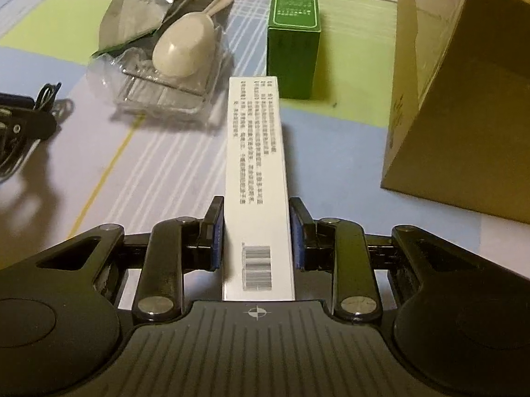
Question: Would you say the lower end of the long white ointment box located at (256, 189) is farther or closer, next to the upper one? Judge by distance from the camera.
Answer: closer

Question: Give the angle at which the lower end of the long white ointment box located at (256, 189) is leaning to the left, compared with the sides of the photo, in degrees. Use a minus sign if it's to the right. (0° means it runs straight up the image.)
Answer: -3

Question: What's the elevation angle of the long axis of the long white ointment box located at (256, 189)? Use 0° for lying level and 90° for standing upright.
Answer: 4 degrees

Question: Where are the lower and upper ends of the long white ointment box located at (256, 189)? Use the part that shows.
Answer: (262, 302) and (251, 76)

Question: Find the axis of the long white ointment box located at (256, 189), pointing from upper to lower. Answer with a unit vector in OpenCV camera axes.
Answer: (0.05, 0.87, -0.50)

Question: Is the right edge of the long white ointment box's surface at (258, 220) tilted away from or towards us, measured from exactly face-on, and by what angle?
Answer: 1 degree towards

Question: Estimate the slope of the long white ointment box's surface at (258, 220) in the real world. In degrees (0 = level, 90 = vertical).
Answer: 4 degrees

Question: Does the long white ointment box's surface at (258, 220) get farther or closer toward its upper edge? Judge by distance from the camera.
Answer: farther

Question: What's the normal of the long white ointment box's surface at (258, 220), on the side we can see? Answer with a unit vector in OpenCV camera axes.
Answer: (0.00, -0.51, -0.86)

